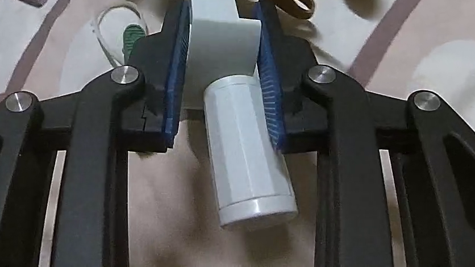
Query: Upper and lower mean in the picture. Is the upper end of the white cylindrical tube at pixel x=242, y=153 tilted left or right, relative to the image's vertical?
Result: Left.
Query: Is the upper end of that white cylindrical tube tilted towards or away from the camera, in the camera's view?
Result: Away from the camera.
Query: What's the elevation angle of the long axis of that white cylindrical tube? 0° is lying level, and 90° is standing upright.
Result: 16 degrees.
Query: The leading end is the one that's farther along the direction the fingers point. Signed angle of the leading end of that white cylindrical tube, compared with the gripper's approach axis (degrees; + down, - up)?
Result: -4
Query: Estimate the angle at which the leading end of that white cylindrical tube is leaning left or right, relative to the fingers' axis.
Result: 8 degrees left.
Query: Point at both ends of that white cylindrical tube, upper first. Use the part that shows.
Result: x=225, y=77 and x=259, y=228
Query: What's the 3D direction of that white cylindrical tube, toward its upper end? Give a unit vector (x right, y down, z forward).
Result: x=-0.17, y=-0.80, z=0.58
